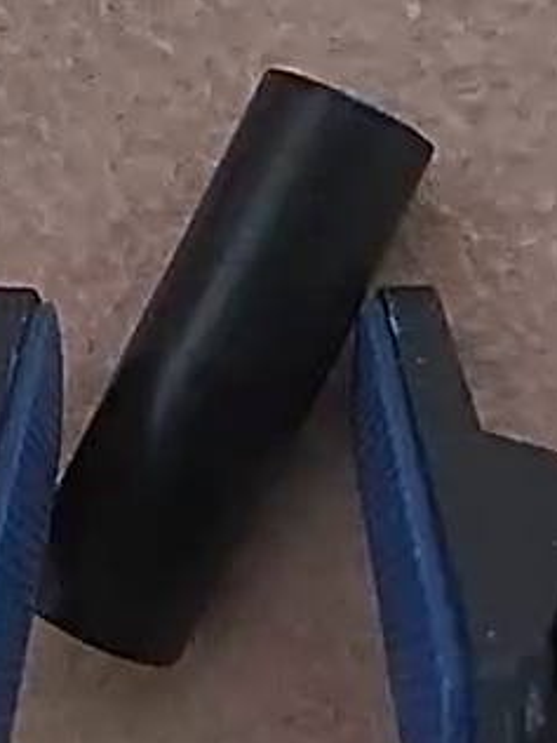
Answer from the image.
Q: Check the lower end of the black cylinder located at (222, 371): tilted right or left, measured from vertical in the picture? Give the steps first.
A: Ends: lower (85, 641); upper (354, 97)
Result: left
